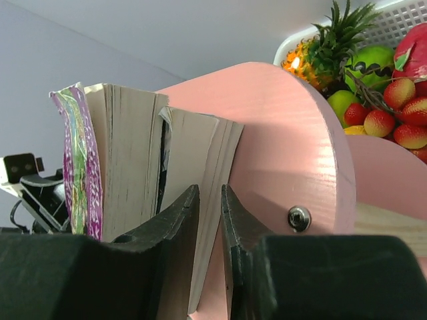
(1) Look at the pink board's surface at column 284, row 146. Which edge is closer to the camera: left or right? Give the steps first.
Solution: Normal (right, down, forward): x=-0.80, y=-0.20, z=-0.57
Result: right
